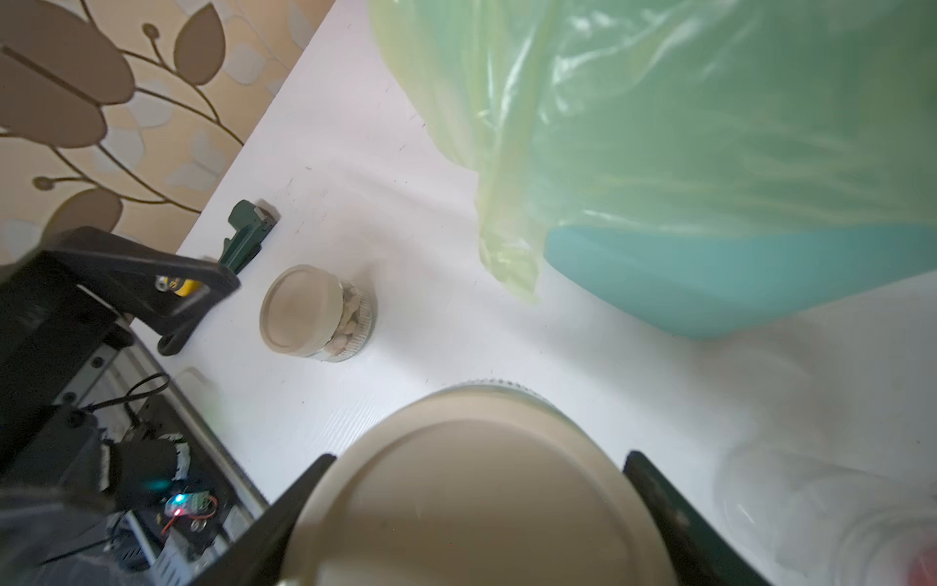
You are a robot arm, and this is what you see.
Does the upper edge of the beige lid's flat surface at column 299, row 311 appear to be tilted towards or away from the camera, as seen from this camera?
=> Away.
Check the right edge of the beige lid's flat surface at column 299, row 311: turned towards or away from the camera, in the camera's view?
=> Towards.
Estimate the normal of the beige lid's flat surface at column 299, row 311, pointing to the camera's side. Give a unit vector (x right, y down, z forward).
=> x=-0.31, y=-0.31, z=-0.90
